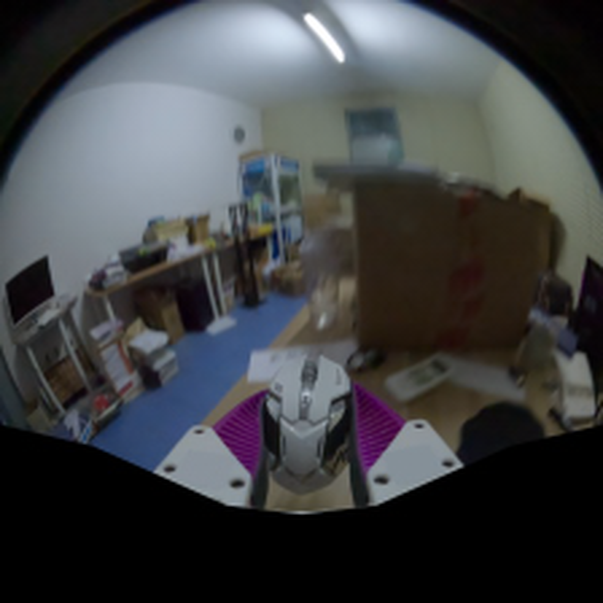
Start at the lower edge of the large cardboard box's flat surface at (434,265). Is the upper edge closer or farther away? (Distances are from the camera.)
Closer.

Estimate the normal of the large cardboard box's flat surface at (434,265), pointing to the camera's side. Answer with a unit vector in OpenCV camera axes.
(-0.25, 0.39, -0.89)

